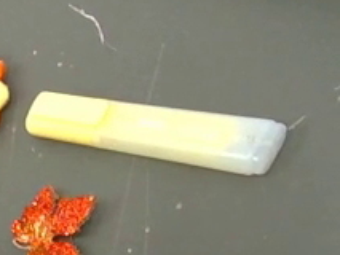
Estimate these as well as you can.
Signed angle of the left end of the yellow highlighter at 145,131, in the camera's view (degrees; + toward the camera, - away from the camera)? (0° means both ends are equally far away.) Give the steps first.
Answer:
Ends: left 28,111; right 278,152
Axis, right to left (right, down, forward): x=-0.90, y=-0.21, z=0.38
Result: -25
